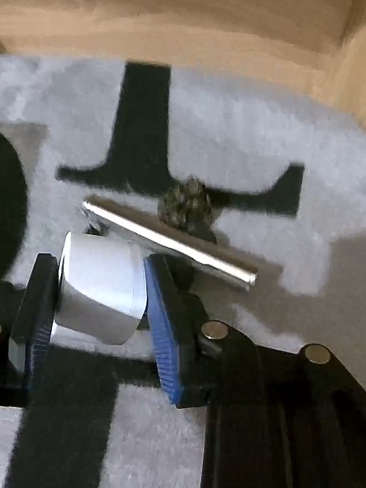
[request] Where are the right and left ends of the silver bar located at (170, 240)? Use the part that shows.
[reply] (256, 278) and (83, 200)
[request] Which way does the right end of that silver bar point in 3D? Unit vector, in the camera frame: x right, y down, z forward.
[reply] [0.88, 0.40, -0.25]
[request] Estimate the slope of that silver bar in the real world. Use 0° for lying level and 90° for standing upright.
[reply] 11 degrees
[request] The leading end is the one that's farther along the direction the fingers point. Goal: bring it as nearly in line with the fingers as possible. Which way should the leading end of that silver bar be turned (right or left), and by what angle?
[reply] Turn it right by 53 degrees
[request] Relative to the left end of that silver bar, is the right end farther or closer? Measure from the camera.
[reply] Closer
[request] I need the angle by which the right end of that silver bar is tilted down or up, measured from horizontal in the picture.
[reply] Down by 24 degrees
